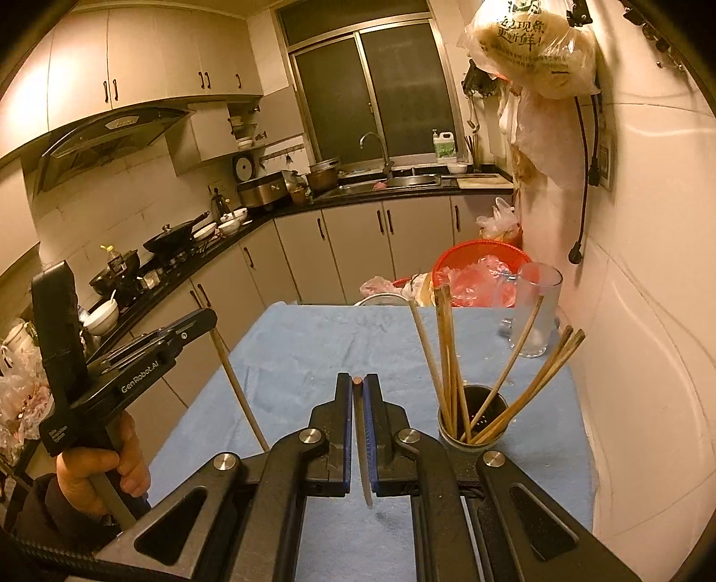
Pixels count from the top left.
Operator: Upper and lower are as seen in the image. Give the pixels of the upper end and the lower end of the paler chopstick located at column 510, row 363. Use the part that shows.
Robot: column 542, row 295 and column 470, row 428
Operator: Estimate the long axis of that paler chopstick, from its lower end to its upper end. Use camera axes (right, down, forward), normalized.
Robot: [0.28, -0.92, -0.27]
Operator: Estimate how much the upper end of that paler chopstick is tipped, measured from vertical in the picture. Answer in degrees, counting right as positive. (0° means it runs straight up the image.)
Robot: 28
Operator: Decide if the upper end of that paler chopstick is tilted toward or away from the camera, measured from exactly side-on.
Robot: toward the camera
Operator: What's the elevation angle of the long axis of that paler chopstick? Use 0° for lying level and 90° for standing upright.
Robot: 59°
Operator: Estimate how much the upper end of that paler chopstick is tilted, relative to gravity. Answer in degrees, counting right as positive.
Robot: 15
